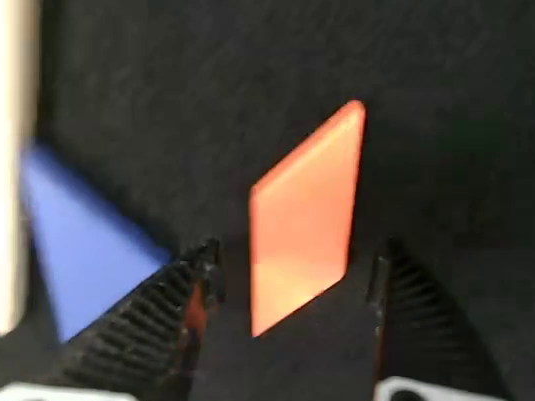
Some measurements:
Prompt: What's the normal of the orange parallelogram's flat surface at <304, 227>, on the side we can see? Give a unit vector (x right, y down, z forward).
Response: (-0.01, 0.49, -0.87)

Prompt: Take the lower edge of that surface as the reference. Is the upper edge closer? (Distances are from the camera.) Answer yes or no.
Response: Yes

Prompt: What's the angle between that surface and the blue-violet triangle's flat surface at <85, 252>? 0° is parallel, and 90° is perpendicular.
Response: 4°

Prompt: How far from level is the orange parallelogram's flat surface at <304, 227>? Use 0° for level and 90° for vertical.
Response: 1°

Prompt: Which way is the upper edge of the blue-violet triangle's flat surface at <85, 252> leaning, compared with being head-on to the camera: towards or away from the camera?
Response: Towards

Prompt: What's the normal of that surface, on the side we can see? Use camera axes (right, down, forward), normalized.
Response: (-0.07, 0.47, -0.88)

